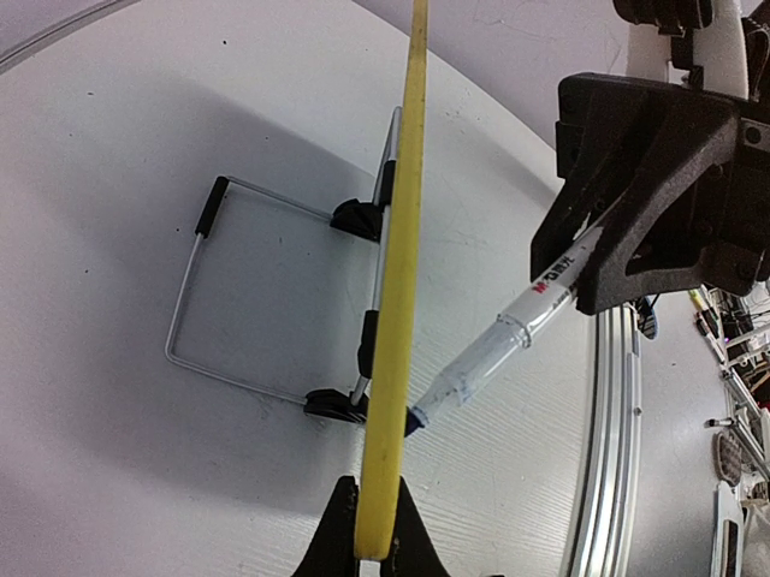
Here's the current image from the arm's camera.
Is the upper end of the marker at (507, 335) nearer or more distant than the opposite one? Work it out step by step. Ends: upper (604, 230); lower (404, 432)
Axis, lower to upper (right, down, forward): [0.75, -0.59, 0.30]
Result: More distant.
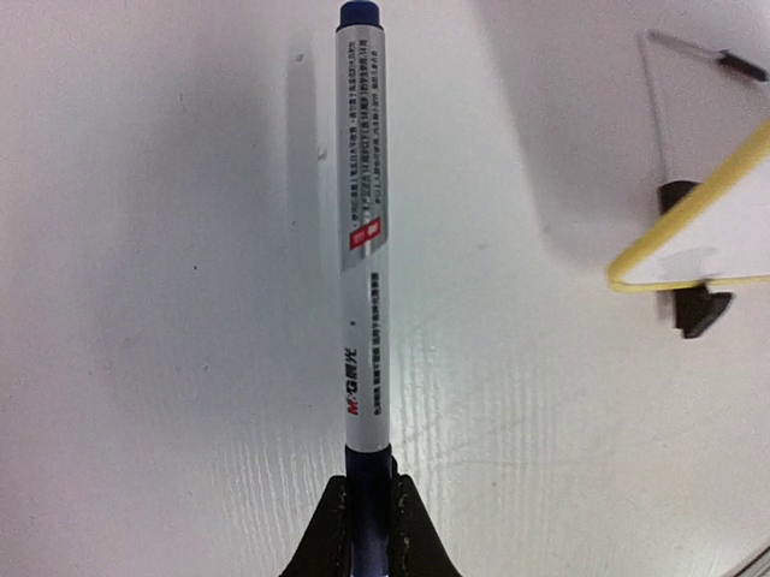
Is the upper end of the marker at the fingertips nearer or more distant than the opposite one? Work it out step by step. Ends: upper (358, 1); lower (374, 576)
Axis, lower to upper (right, down, forward): [-0.02, -0.99, -0.11]
Result: Nearer.
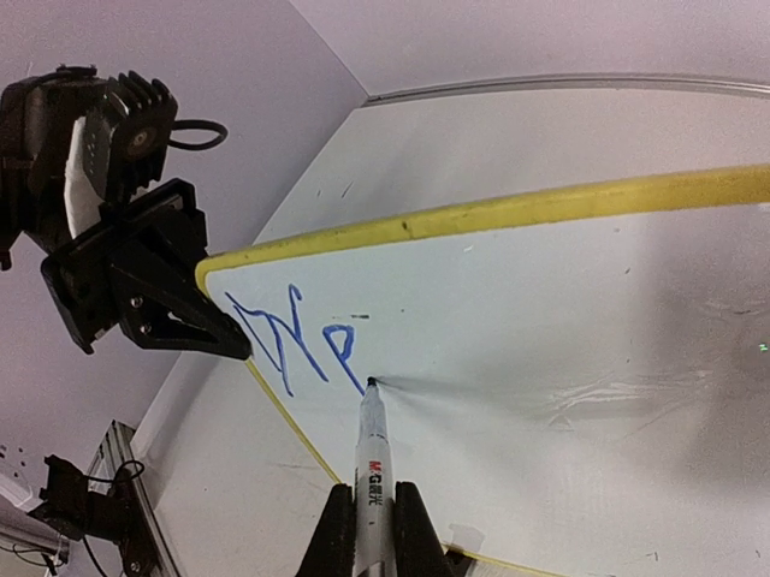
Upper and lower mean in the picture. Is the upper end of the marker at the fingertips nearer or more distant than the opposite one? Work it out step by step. Ends: upper (371, 378); lower (376, 576)
Axis, lower to upper (right, down, forward): [-0.04, -0.29, 0.96]
Result: More distant.
